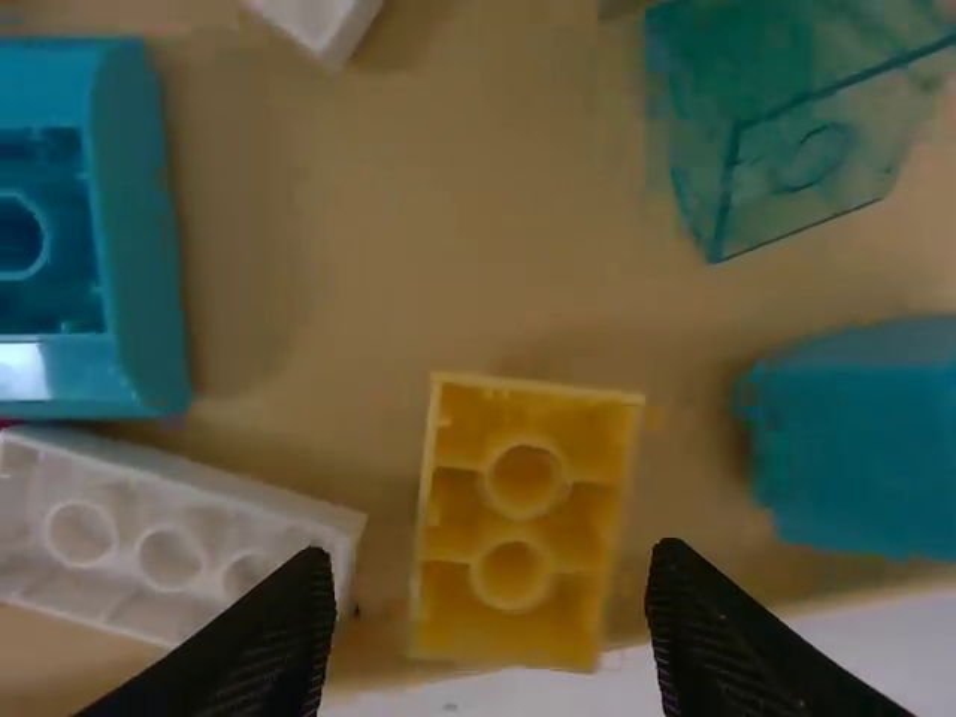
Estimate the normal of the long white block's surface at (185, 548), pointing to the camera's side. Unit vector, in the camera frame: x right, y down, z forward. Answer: (-0.02, 0.17, -0.99)
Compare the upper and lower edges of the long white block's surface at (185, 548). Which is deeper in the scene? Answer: the lower edge
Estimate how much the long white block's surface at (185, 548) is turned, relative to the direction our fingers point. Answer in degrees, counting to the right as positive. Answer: 0
